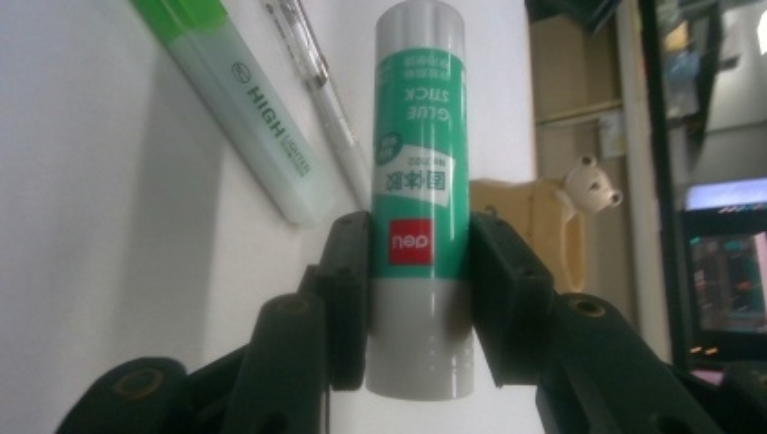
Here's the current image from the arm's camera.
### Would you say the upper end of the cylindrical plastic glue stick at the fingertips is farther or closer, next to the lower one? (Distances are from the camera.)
farther

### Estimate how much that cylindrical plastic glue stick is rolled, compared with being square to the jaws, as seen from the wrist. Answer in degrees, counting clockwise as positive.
1

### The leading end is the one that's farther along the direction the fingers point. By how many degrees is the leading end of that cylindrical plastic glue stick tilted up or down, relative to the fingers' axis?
62° up

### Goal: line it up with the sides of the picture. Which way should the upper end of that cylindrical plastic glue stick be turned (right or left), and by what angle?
0°

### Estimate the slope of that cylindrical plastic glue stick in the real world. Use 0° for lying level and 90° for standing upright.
0°

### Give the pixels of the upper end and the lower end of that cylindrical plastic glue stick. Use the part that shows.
(420,0) and (418,398)

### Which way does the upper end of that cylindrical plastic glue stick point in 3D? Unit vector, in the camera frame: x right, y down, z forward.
x=0.02, y=-0.98, z=0.17

